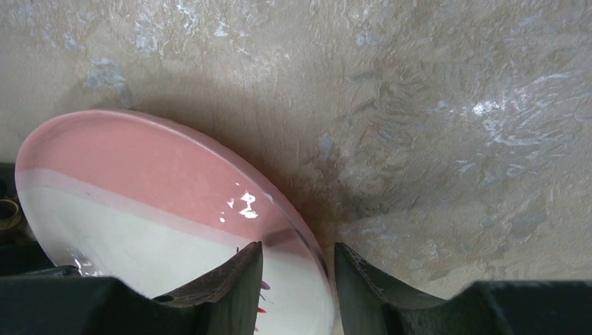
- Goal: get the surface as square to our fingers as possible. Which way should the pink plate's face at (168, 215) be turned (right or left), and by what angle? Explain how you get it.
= Normal (right, down, forward): [-0.31, 0.47, -0.83]
Fingers: [0.00, -0.66, 0.75]
Result: Turn it 18 deg right.
